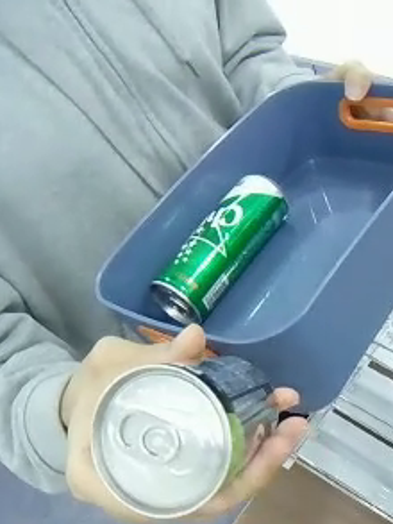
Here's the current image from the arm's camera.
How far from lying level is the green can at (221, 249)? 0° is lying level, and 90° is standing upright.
4°
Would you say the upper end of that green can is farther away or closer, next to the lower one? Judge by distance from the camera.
farther away
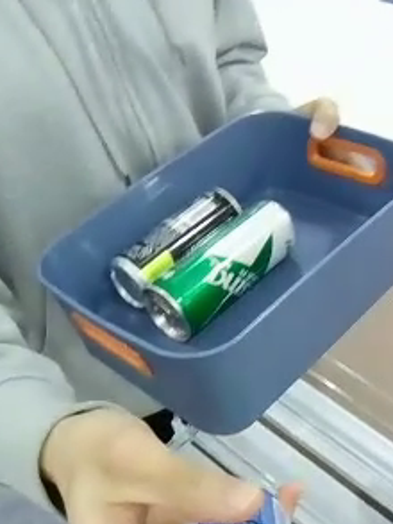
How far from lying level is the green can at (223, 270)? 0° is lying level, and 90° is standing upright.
1°
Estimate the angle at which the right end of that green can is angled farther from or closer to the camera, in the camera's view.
farther by 29°
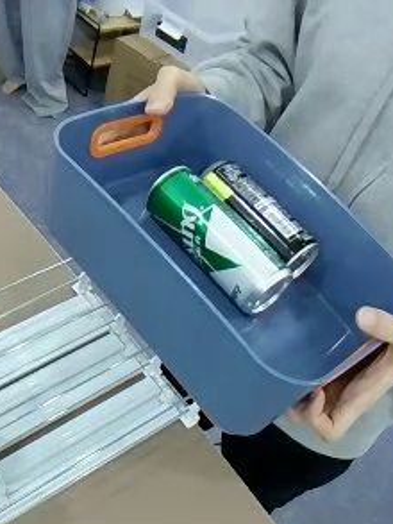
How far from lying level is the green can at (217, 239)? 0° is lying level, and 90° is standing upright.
4°
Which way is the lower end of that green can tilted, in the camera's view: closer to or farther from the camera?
closer
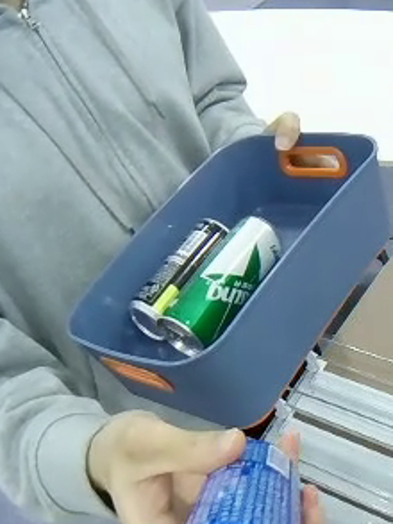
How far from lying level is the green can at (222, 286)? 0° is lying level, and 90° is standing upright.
1°
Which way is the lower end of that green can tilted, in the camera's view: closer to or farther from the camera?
closer
